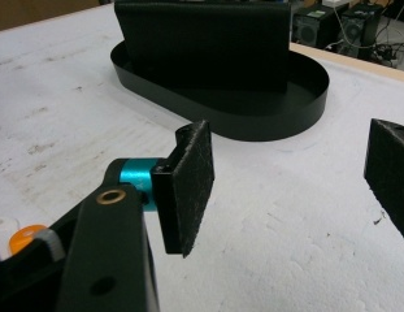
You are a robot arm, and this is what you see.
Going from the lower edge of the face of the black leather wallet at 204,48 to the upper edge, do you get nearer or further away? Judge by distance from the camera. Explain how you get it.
Normal (right, down, forward): x=-0.27, y=0.64, z=-0.72
Result: nearer
